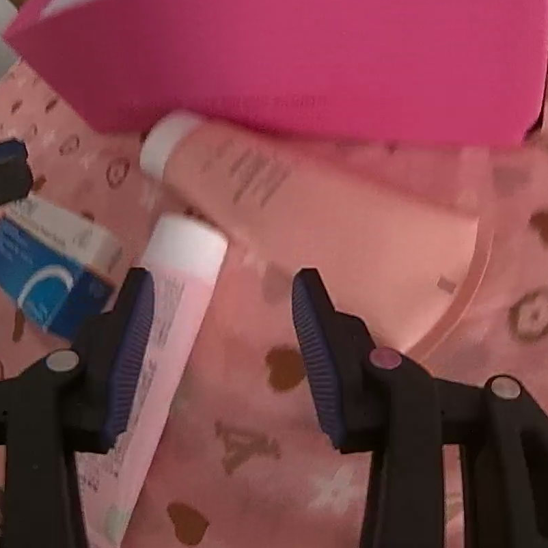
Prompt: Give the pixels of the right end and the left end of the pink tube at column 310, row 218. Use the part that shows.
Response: column 468, row 302 and column 149, row 134

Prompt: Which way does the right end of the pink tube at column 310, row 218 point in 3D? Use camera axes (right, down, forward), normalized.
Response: x=0.79, y=0.50, z=-0.36

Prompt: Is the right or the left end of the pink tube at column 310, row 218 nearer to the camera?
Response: Right.

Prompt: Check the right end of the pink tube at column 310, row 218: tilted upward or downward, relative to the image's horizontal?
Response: Down.

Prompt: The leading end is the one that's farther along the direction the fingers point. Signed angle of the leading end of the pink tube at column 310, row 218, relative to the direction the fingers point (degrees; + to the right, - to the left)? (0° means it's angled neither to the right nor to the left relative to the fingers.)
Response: -49

